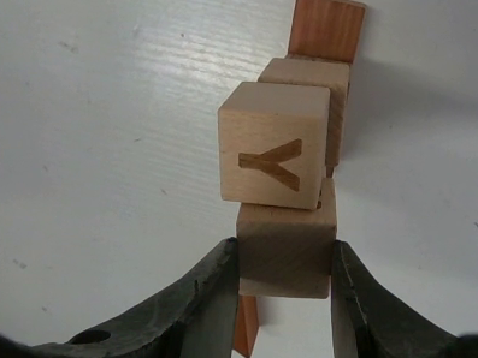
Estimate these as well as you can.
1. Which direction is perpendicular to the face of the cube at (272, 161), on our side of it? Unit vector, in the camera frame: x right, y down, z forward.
x=-0.21, y=0.44, z=-0.87
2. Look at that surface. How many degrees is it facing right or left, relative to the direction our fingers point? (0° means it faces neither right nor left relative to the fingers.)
left by 5 degrees
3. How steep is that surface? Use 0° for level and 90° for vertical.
2 degrees
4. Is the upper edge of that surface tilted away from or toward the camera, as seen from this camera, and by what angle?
toward by 24 degrees
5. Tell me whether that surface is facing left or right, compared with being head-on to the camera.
left
